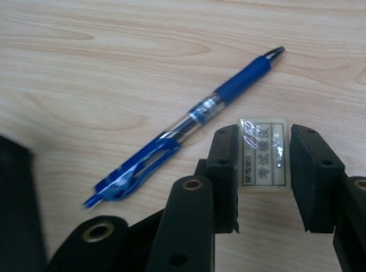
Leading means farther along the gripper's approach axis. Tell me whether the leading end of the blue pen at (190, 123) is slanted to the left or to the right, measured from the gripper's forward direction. Right.
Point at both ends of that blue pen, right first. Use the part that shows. (282, 46) and (89, 210)
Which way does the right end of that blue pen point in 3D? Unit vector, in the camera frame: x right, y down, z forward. x=0.75, y=-0.66, z=0.01
